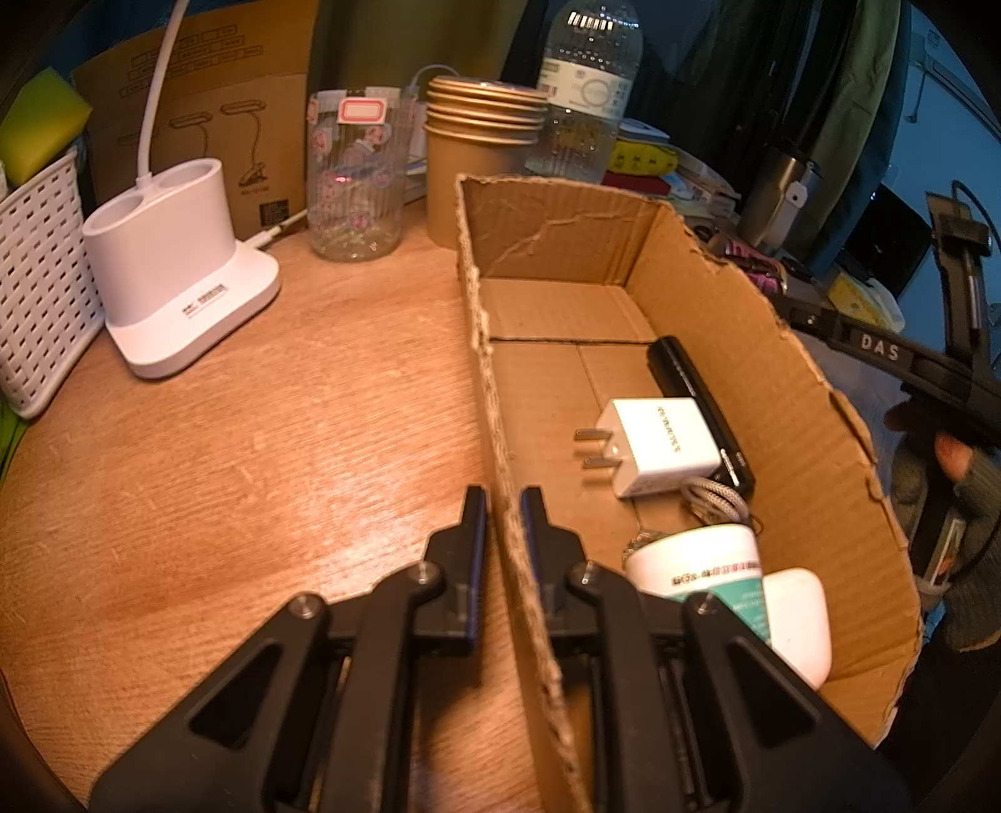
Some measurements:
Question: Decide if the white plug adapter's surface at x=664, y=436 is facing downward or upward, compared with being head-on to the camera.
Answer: upward

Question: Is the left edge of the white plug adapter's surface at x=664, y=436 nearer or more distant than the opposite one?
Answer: nearer

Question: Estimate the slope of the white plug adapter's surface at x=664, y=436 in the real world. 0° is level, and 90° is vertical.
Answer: 5 degrees

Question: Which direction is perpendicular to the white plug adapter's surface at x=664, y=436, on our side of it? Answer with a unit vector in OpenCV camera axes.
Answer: x=0.14, y=-0.59, z=-0.80

